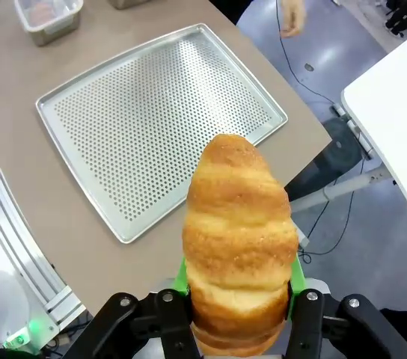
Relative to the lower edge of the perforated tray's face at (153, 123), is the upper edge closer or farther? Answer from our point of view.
farther
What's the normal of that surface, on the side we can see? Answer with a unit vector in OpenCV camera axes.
[0.25, -0.28, -0.93]
